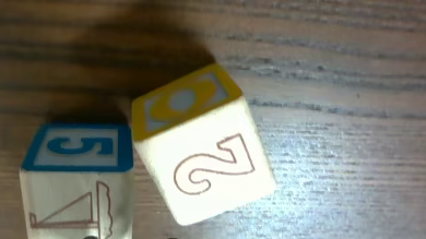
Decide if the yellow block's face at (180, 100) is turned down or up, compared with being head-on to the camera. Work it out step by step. Normal (right, down, forward): [-0.34, -0.81, -0.48]
Result: up
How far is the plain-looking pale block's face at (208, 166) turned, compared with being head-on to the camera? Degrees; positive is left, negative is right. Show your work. Normal (right, down, forward): [0.19, 0.39, -0.90]
Result: -12
